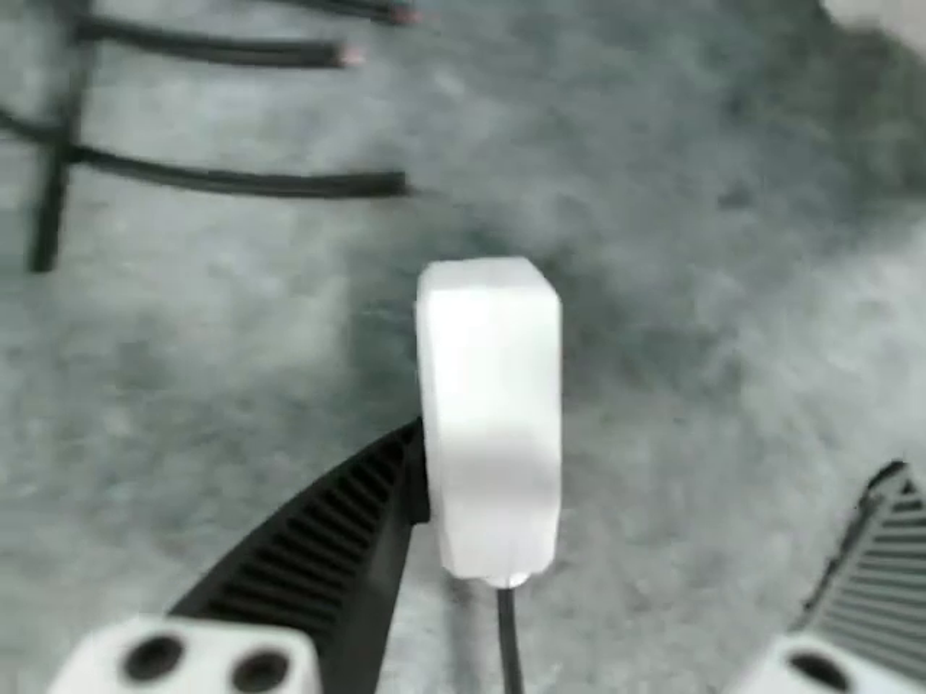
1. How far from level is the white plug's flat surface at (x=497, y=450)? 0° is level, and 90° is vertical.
5°
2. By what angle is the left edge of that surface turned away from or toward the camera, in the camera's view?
away by 2°
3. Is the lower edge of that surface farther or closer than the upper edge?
farther
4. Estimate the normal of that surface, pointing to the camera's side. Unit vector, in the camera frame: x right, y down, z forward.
(-0.07, 0.37, -0.93)
